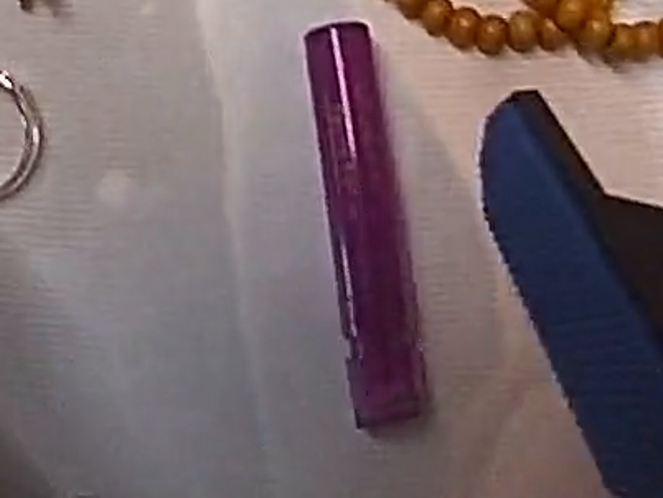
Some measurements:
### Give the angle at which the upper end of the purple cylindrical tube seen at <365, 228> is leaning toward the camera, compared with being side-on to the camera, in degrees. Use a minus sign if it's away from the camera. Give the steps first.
Ends: upper <335, 22>; lower <391, 432>
Axis, lower to upper (right, down, forward): (-0.14, -0.99, -0.02)
Result: 1

